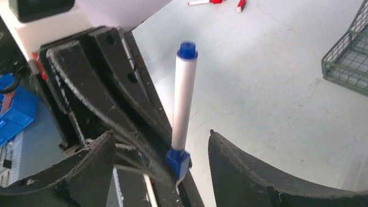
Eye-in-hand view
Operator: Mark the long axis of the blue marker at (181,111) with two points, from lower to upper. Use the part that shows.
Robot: (176,181) and (187,41)
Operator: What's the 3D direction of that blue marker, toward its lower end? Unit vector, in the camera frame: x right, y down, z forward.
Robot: [-0.06, 0.71, 0.70]
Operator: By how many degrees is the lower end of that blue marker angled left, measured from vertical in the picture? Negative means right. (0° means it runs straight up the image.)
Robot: 4
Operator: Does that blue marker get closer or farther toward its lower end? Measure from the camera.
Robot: farther
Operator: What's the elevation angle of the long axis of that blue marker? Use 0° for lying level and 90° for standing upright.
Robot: 58°
